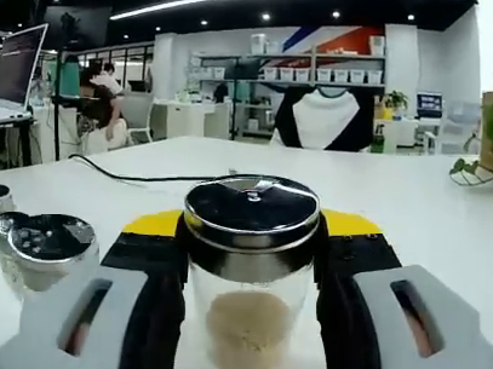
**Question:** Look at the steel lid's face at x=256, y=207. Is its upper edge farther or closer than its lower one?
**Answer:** farther

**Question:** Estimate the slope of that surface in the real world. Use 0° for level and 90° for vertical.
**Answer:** 11 deg

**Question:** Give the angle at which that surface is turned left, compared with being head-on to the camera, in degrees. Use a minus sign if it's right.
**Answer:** -5

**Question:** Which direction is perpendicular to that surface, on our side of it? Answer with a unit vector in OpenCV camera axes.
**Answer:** x=0.04, y=-0.86, z=-0.51

